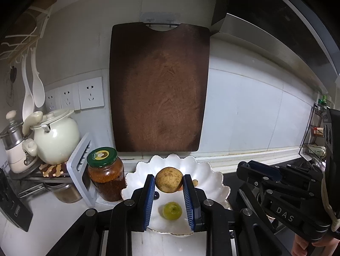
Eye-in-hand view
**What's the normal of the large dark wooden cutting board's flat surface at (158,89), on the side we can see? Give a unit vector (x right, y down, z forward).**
x=0.11, y=0.37, z=-0.92

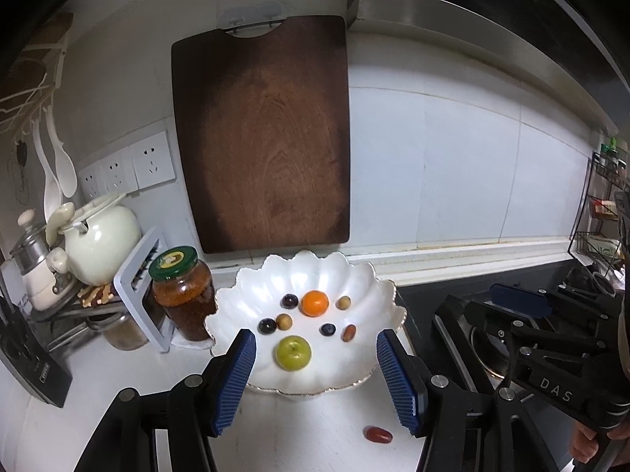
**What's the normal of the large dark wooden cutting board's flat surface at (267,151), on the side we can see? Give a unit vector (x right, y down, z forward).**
x=0.06, y=0.45, z=-0.89

